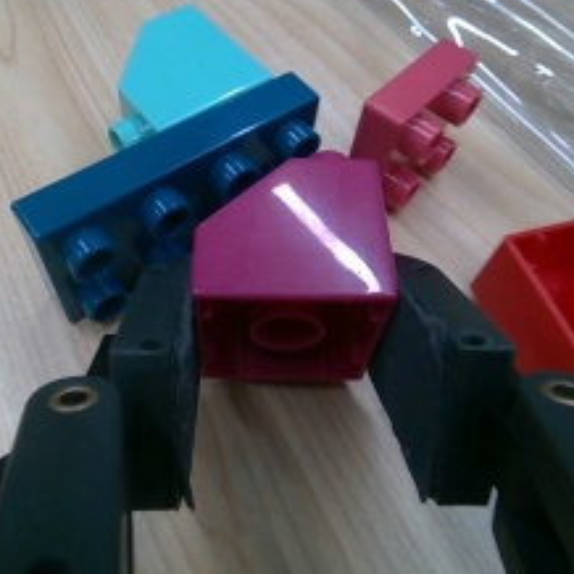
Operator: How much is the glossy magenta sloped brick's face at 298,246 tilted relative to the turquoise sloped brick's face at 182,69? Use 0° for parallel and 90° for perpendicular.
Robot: 3°.
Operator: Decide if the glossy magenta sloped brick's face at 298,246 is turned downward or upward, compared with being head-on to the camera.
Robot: Up.
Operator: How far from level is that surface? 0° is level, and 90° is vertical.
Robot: 3°.
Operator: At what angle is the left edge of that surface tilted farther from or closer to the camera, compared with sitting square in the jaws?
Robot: 0°.
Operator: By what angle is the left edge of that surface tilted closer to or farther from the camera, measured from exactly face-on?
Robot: Closer by 6°.
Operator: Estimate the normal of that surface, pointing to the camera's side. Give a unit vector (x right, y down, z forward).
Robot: x=0.08, y=-0.48, z=-0.87
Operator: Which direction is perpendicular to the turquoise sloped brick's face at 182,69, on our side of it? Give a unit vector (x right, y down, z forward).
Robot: x=0.11, y=-0.50, z=-0.86
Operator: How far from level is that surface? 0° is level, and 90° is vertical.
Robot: 0°.
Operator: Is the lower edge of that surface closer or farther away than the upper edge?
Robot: Closer.
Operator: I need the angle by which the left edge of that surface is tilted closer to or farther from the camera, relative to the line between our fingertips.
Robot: Closer by 2°.
